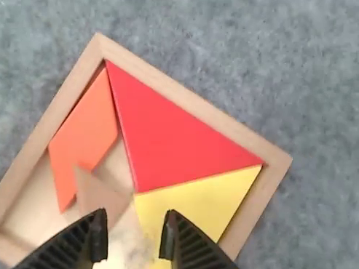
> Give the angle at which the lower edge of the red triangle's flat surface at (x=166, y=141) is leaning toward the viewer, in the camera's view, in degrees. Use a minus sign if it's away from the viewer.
4
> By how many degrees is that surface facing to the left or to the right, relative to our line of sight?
to the right by 11 deg
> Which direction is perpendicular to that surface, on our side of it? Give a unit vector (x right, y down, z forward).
[0.23, -0.09, -0.97]
